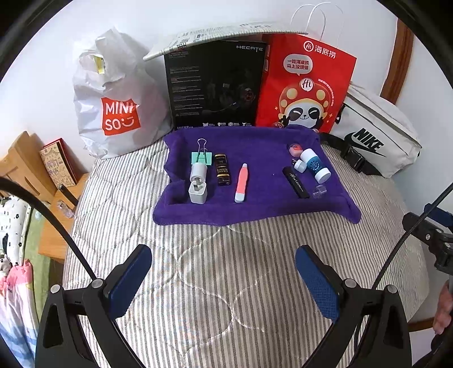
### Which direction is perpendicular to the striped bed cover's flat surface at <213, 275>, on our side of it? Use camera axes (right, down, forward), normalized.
x=0.03, y=-0.62, z=-0.79

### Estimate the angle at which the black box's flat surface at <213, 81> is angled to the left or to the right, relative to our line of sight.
right by 3 degrees

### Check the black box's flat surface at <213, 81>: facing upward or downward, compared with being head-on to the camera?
down

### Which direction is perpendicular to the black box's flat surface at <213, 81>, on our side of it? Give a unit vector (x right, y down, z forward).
x=0.11, y=0.78, z=-0.62

